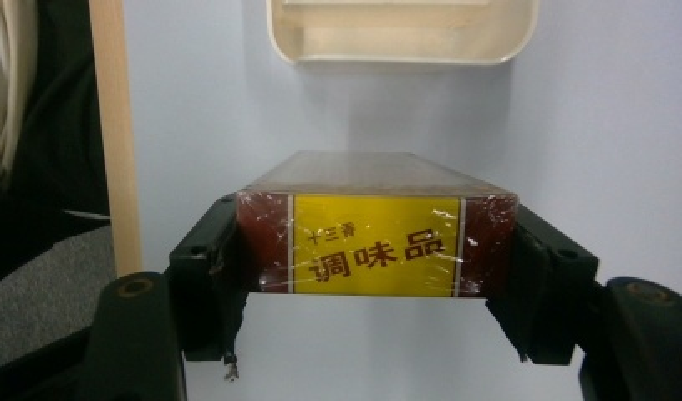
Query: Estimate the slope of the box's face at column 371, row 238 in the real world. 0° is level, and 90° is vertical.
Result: 4°
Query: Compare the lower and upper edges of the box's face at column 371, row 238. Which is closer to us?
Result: upper
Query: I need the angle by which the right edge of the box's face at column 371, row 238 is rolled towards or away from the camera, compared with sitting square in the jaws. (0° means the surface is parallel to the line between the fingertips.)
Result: 2° towards
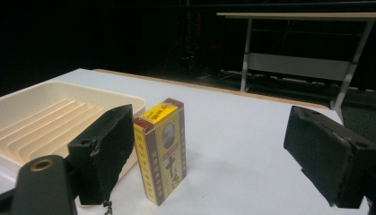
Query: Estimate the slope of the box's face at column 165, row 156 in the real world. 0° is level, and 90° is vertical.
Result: 89°
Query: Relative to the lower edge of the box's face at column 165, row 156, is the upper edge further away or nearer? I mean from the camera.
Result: nearer
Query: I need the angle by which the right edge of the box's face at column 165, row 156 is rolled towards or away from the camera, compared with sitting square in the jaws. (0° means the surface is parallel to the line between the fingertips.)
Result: 52° away
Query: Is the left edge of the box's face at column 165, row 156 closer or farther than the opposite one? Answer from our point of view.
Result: closer
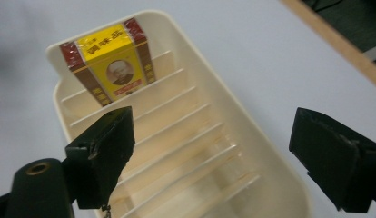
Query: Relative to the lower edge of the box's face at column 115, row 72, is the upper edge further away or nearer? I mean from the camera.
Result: nearer
